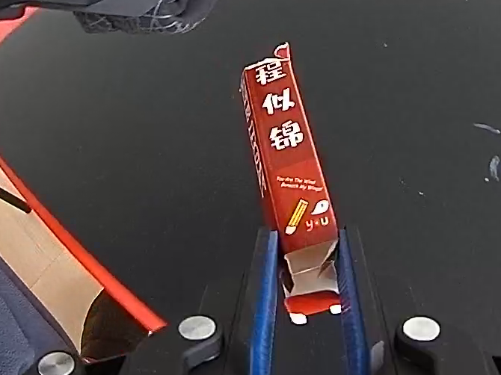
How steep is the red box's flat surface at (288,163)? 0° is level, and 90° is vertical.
6 degrees
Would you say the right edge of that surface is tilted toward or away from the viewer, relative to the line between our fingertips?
Toward
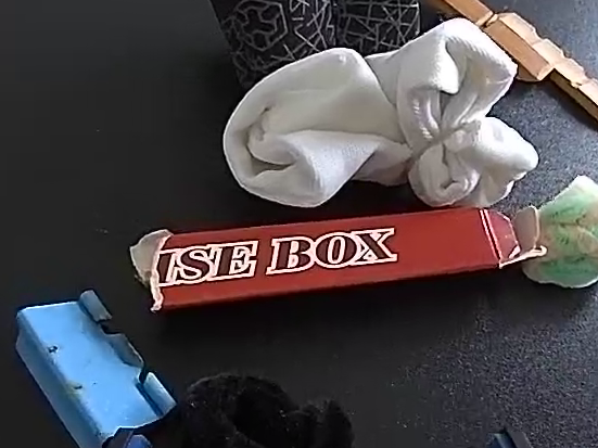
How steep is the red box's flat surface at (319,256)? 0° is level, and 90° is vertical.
6 degrees
